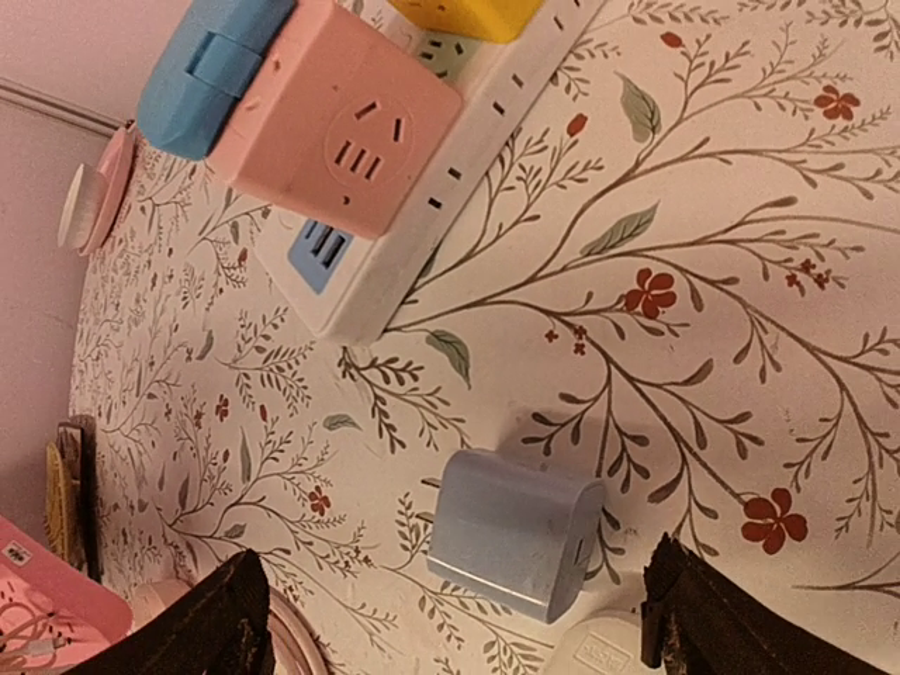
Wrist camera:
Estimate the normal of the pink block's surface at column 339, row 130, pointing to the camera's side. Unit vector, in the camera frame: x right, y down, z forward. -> [0.63, 0.54, -0.56]
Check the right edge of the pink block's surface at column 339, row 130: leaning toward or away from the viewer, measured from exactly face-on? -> Away from the viewer
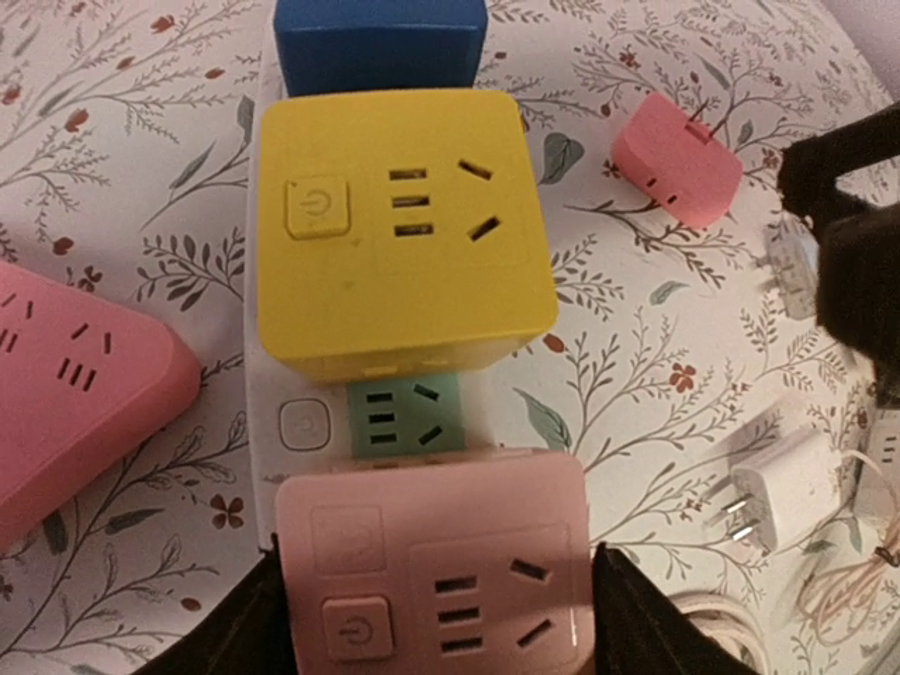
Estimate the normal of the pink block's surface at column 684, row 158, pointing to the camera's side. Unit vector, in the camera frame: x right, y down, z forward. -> [0.12, -0.20, -0.97]
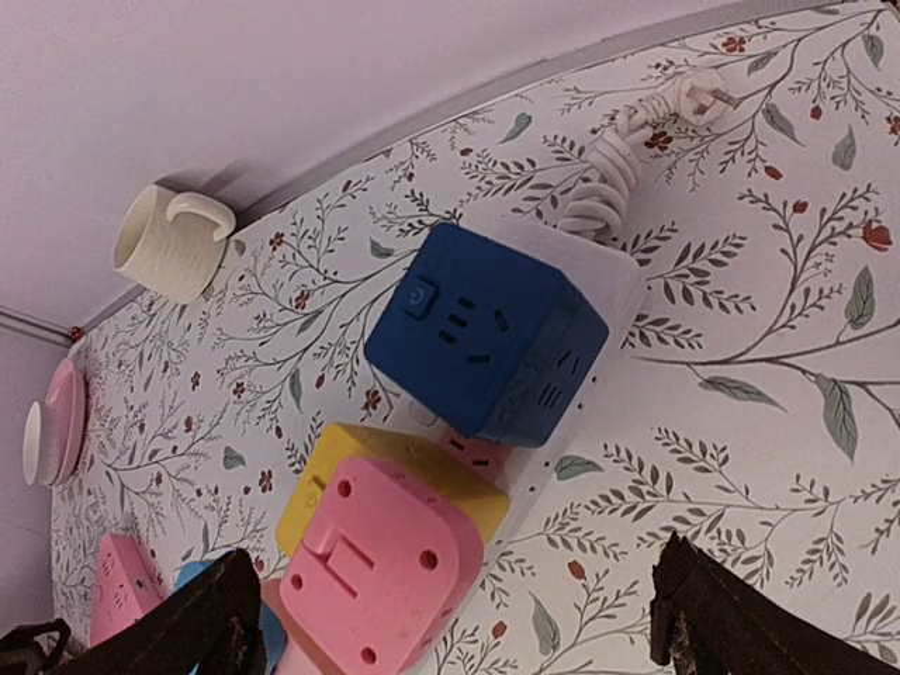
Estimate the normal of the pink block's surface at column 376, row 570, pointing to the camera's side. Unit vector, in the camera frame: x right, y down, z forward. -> [-0.49, -0.25, -0.83]
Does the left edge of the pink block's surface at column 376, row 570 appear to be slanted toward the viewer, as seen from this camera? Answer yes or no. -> No
